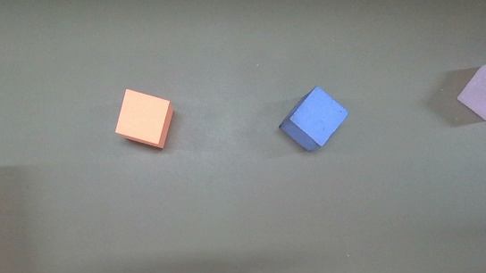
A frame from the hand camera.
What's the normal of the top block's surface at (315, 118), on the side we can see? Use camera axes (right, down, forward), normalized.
(0.09, -0.14, -0.99)
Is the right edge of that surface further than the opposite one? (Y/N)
Y
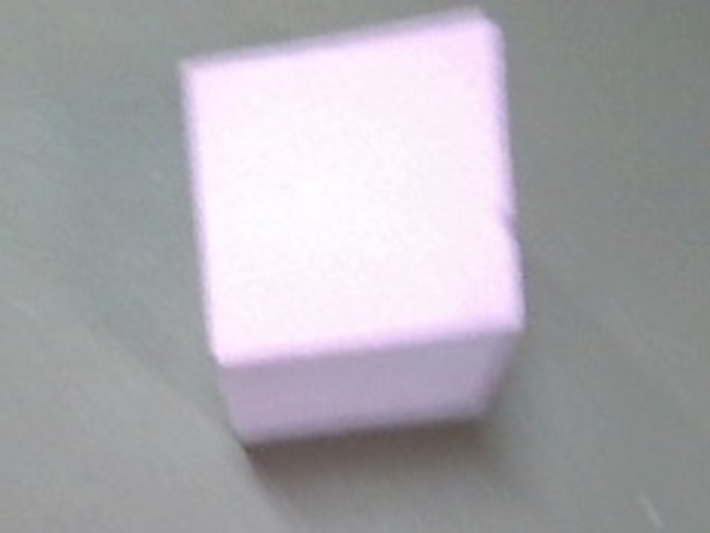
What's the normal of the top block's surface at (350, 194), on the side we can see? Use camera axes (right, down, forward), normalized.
(-0.02, -0.35, -0.94)
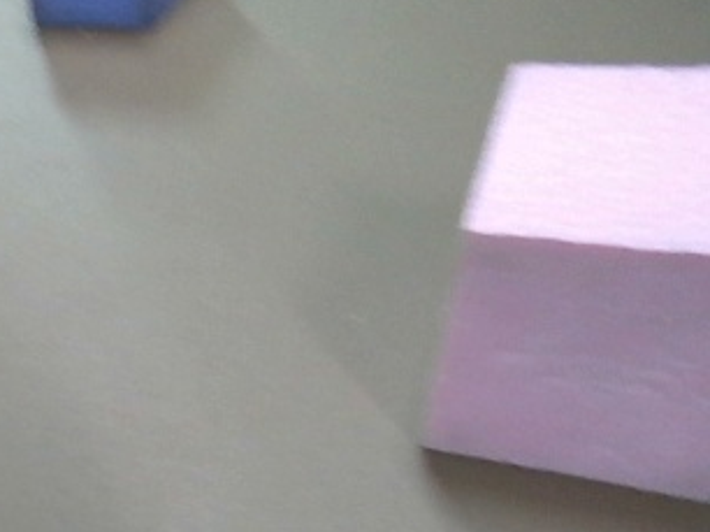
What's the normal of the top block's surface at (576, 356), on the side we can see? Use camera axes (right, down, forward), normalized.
(-0.23, 0.60, -0.77)
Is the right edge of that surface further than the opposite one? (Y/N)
N
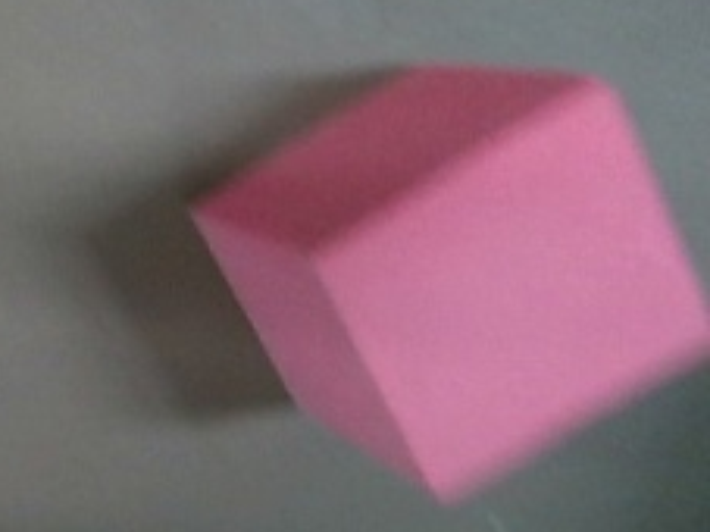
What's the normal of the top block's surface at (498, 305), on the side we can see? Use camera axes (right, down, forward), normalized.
(0.46, 0.20, -0.86)
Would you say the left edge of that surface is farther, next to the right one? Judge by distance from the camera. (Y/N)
N
